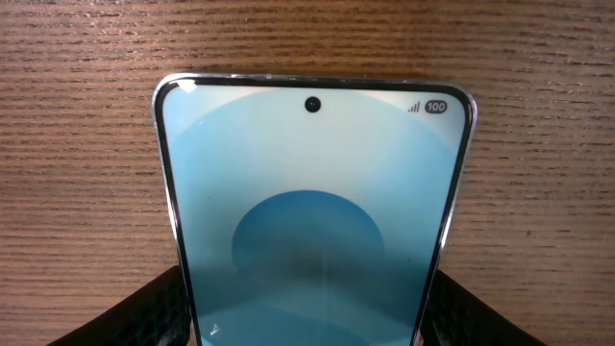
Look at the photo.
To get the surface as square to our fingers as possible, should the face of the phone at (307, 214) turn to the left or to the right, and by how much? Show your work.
Normal (right, down, forward): (-0.02, 0.39, -0.92)
Fingers: (0.01, -0.44, 0.90)
Result: Turn it right by 1°
